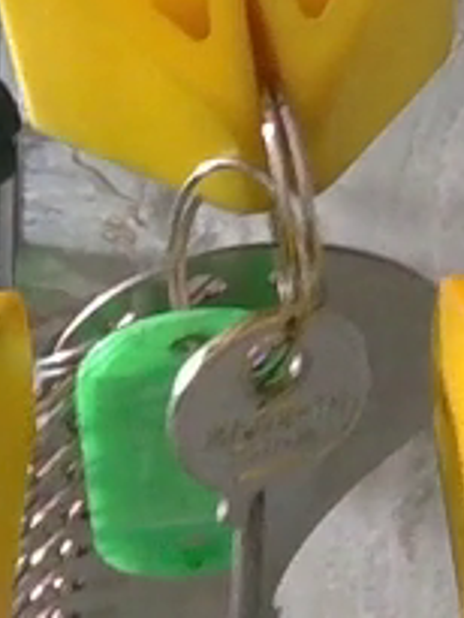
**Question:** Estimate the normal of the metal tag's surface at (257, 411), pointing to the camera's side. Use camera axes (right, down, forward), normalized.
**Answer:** x=0.31, y=0.45, z=-0.84

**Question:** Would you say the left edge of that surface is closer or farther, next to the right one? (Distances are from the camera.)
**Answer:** Closer.

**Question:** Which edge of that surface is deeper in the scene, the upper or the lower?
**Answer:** The lower edge.

